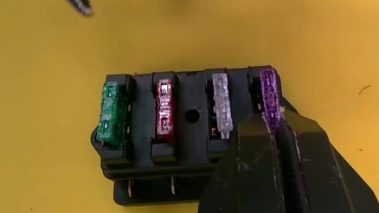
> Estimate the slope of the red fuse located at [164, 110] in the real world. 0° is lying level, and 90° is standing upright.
4°.
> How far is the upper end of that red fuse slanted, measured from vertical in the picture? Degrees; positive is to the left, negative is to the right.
1
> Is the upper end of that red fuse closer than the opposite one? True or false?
False.
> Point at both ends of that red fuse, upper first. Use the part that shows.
[164, 79] and [165, 142]
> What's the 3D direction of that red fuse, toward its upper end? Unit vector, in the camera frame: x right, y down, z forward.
[-0.05, -0.92, 0.40]
